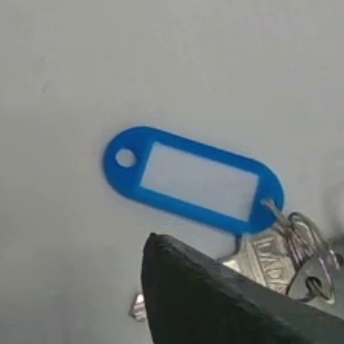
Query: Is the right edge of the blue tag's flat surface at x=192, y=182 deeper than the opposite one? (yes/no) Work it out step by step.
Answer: Normal (right, down, forward): (0.30, -0.21, -0.93)
Result: yes
